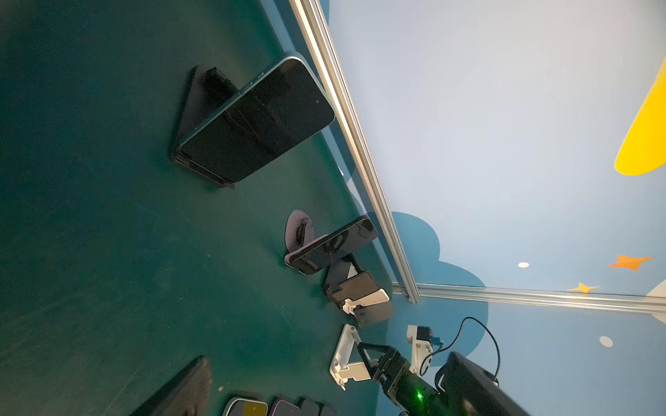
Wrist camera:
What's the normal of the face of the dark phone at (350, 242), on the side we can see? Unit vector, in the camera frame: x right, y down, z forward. (0.30, 0.71, -0.63)
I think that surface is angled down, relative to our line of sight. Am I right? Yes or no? yes
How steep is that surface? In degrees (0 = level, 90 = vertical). 59 degrees
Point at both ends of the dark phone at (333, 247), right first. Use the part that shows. (374, 225) and (292, 270)
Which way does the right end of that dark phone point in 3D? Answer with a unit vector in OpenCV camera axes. (0.86, -0.48, -0.20)
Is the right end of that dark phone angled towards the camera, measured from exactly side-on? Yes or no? yes
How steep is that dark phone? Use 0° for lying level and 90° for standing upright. 62 degrees
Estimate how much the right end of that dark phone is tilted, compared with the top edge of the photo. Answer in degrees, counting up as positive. 29
